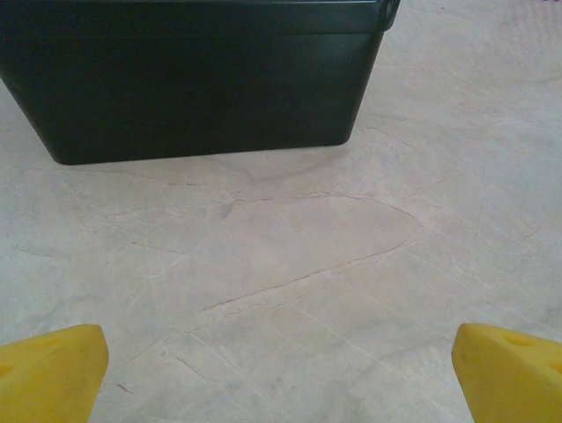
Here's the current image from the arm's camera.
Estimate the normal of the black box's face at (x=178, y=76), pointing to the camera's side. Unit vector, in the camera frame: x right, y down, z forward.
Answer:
x=0.17, y=0.81, z=-0.56
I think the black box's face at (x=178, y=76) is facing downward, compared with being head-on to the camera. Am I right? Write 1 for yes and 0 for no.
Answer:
1
